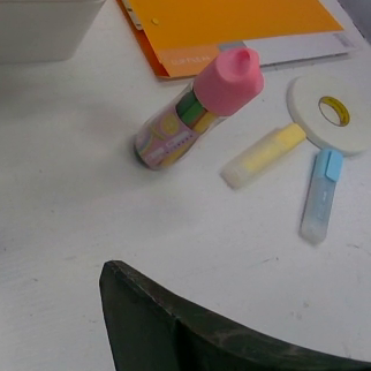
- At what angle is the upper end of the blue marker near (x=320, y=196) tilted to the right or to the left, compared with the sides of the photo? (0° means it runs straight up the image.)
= right by 12 deg
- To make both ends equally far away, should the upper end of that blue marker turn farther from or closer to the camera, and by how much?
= turn it closer to the camera by 38 deg
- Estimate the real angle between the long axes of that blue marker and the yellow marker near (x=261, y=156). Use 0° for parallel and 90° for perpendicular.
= 29 deg
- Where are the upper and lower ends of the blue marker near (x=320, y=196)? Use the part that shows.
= (x=331, y=149) and (x=310, y=243)
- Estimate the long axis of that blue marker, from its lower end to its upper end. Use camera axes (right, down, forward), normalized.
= (0.25, -0.77, 0.59)
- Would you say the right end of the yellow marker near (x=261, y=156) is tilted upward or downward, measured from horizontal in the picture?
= up
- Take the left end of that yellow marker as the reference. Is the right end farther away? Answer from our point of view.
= yes
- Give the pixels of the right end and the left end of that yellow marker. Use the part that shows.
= (x=300, y=128) and (x=225, y=181)
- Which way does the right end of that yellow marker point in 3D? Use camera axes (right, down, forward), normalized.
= (0.64, -0.47, 0.61)
